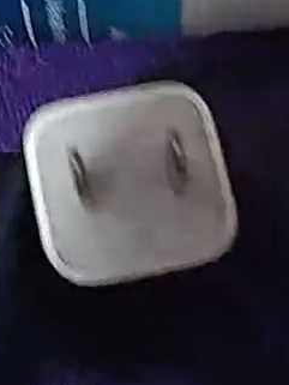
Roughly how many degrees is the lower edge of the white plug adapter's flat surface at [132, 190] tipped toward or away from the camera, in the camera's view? Toward the camera by 4°
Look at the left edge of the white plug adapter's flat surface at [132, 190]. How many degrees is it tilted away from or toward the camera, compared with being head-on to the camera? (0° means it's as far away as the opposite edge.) Toward the camera by 1°
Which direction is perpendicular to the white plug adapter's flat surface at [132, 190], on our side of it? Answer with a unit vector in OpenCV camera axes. x=0.04, y=-0.07, z=-1.00
